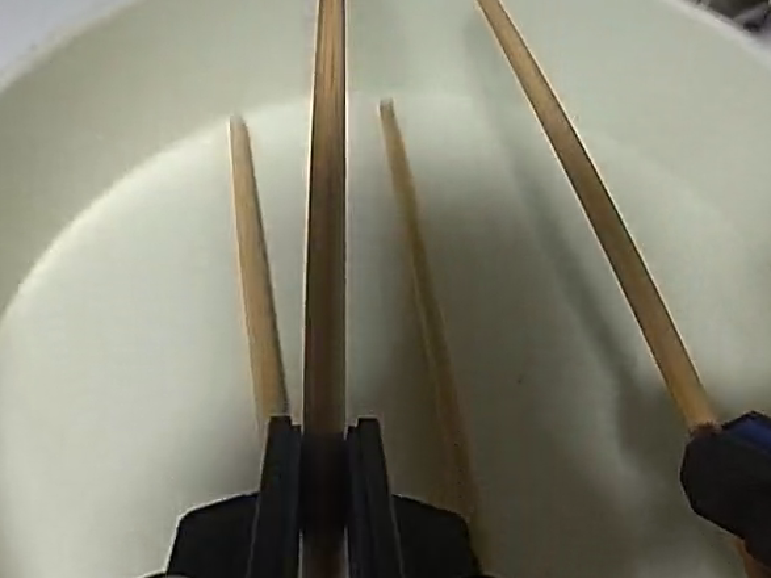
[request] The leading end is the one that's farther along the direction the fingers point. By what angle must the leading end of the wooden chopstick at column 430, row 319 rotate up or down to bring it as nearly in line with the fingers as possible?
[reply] Turn it down by 45°
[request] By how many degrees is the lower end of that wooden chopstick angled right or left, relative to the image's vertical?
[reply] Right by 11°
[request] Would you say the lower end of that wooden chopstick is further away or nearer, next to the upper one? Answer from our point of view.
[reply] Nearer
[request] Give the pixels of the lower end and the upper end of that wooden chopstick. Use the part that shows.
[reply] column 470, row 539 and column 386, row 100
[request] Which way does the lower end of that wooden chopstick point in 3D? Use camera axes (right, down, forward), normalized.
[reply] [0.15, 0.89, -0.43]
